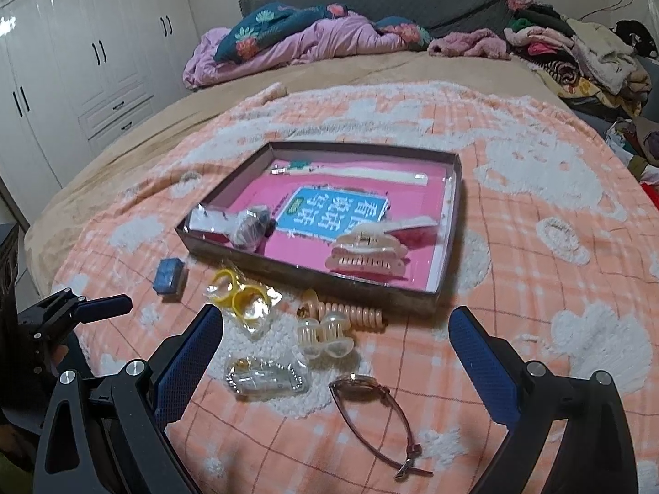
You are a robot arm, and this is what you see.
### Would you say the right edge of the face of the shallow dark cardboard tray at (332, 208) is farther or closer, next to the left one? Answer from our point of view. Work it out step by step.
Normal (right, down, forward): [-0.15, -0.68, -0.72]
Result: closer

